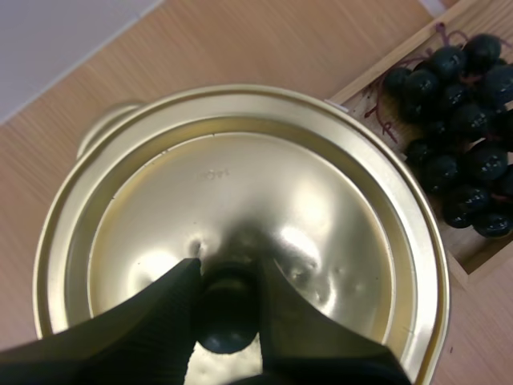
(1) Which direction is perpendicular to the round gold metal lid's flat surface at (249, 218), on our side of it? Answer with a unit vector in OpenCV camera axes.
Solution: x=-0.04, y=0.02, z=-1.00
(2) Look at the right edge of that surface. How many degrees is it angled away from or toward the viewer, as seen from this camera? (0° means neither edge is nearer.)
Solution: 4 degrees toward the viewer
